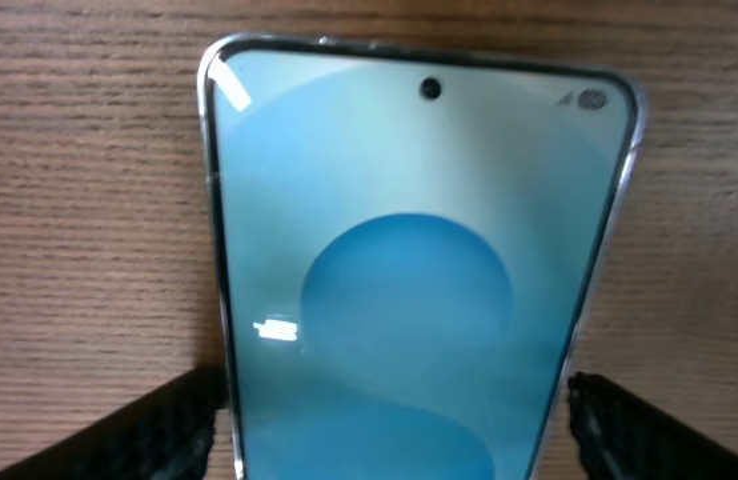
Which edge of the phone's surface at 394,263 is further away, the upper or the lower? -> the lower edge
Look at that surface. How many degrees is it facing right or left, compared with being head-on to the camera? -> right by 3 degrees
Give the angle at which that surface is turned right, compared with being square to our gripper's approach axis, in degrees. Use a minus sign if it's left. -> 4
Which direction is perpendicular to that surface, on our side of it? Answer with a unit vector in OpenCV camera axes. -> [-0.01, 0.36, -0.93]
